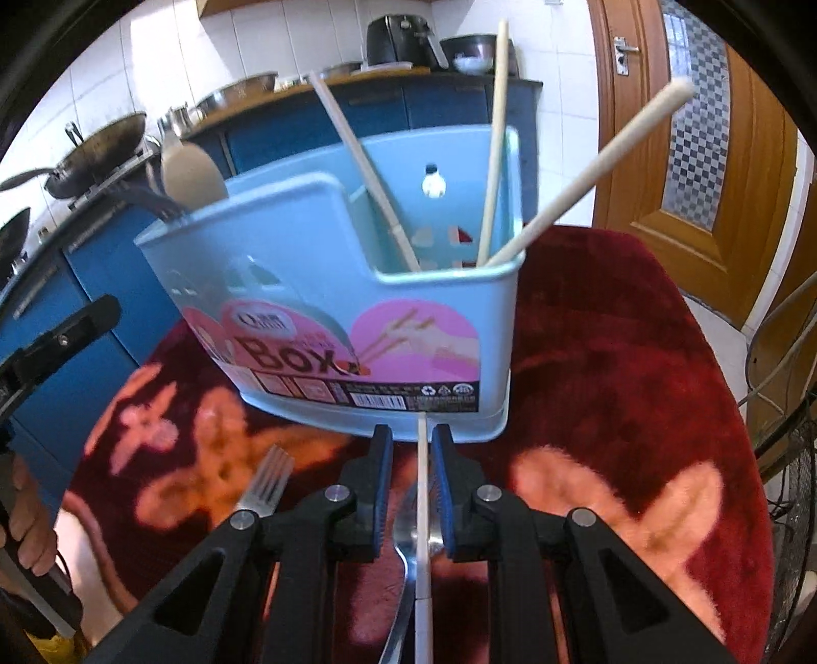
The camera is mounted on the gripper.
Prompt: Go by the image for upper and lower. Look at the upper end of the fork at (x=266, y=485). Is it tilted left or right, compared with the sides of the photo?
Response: right

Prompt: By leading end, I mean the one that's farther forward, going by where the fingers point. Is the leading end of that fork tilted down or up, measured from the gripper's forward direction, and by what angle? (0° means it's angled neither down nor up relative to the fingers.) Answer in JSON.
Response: {"direction": "up", "degrees": 40}

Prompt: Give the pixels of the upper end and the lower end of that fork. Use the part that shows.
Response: (x=284, y=450) and (x=250, y=519)

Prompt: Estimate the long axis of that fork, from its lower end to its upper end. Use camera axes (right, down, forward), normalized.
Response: (0.33, -0.73, 0.60)

